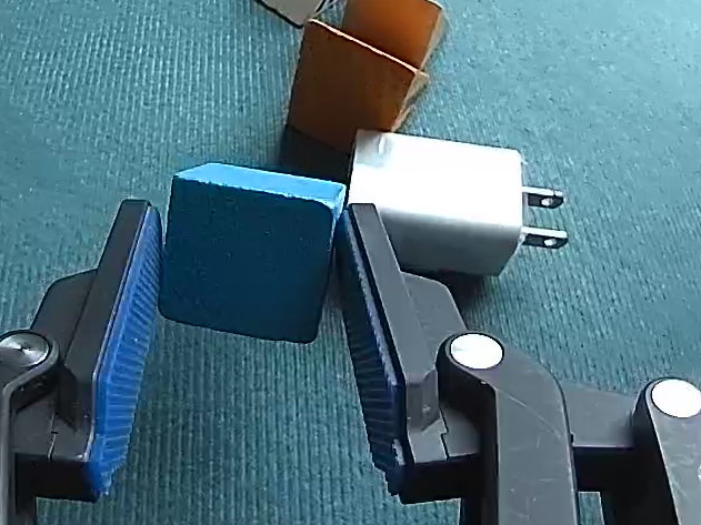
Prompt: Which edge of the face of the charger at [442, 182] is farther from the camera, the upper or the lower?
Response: upper

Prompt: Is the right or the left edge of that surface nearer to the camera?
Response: left

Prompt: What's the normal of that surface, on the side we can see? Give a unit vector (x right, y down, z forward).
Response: (0.13, -0.46, -0.88)

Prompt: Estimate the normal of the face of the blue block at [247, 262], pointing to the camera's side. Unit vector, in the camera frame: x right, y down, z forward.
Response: (-0.02, 0.37, -0.93)

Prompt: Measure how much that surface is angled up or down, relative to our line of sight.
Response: down by 22°

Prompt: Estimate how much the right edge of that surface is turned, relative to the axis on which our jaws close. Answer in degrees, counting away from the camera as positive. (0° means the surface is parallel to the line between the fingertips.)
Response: -11

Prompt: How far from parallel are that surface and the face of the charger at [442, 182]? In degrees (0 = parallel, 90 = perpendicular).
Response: 50°

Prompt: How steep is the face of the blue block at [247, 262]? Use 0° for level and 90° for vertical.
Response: 50°

